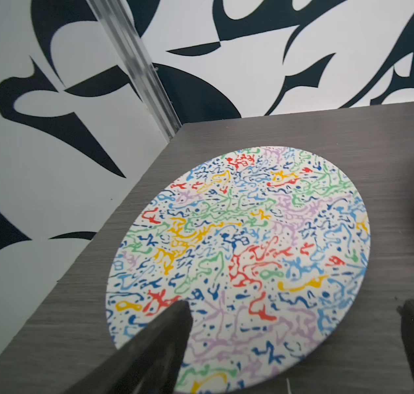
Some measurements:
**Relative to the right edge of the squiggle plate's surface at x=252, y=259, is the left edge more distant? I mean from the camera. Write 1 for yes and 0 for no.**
1

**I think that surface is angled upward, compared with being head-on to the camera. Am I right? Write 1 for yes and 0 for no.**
1

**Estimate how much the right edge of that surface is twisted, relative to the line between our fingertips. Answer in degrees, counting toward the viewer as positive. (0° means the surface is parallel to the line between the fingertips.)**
7

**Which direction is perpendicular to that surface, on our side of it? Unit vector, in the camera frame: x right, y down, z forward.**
(-0.36, -0.71, -0.60)

